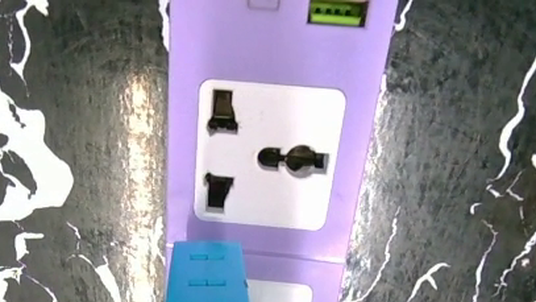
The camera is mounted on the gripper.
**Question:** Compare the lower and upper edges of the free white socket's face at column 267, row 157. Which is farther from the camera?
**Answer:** The lower edge.

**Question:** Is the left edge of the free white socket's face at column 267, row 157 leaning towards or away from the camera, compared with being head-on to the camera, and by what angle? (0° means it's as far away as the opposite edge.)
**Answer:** 2 degrees towards the camera.

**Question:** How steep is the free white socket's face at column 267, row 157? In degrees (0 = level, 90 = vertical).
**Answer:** 1 degree.

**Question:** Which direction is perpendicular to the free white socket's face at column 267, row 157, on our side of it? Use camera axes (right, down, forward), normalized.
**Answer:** (0.04, 0.20, -0.98)

